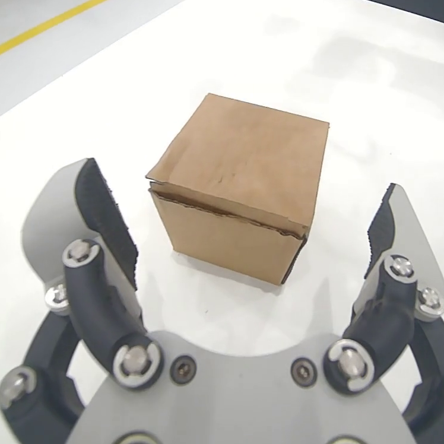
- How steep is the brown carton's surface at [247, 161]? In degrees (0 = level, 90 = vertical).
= 4 degrees.
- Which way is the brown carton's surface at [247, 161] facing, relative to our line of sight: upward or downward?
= Up.
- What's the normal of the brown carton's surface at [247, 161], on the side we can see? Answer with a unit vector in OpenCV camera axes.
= [0.00, -0.50, -0.87]
